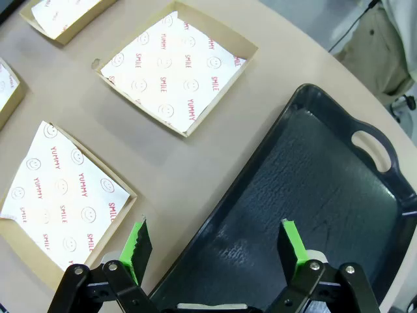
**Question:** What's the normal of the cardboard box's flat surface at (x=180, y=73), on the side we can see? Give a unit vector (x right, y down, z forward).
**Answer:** [0.11, -0.18, -0.98]

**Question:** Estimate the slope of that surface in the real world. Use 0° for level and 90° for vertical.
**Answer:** 1 deg

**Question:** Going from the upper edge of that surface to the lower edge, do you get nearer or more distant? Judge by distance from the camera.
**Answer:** Nearer

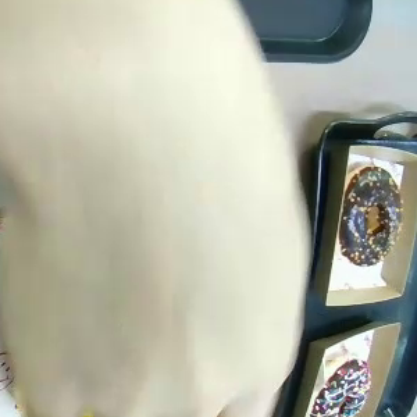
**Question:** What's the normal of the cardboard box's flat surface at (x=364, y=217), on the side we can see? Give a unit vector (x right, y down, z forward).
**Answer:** [0.53, 0.16, -0.83]

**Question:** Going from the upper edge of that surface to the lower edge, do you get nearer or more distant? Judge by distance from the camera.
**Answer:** More distant

